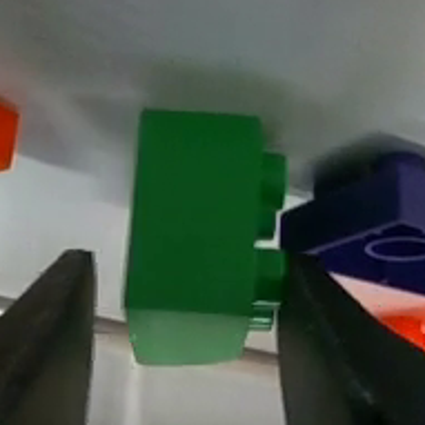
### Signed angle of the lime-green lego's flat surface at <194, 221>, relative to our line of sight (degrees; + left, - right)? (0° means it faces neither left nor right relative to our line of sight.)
-3

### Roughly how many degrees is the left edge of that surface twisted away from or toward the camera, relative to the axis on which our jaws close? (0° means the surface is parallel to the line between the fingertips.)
2 degrees toward

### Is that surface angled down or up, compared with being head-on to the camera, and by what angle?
9 degrees up

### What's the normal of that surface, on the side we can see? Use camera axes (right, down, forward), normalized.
x=0.06, y=-0.17, z=-0.98

